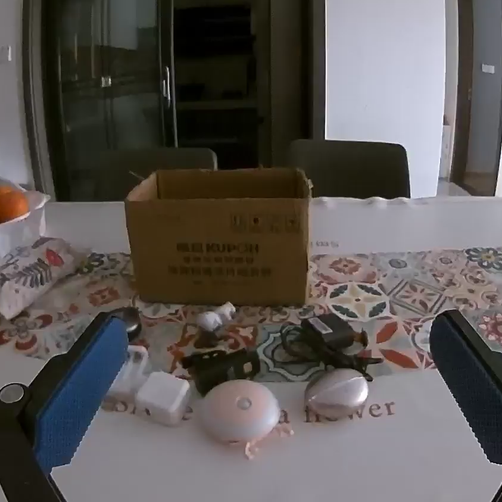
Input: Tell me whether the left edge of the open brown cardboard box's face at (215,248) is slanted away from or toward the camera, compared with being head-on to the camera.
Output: away
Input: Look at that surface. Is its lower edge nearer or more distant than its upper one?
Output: more distant
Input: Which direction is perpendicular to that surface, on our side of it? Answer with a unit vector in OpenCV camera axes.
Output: (-0.09, 0.45, -0.89)
